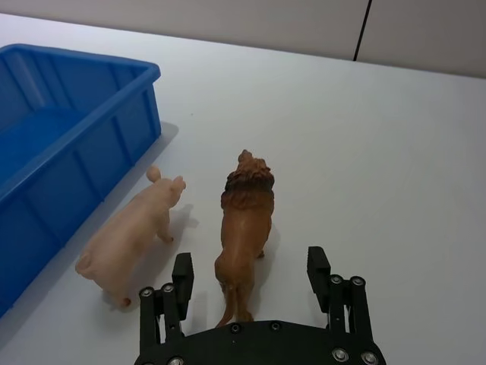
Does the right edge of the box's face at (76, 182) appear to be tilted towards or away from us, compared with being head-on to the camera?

away

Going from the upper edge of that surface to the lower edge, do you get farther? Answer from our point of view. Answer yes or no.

yes

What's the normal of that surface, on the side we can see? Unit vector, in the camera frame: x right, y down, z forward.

(0.95, 0.28, -0.15)

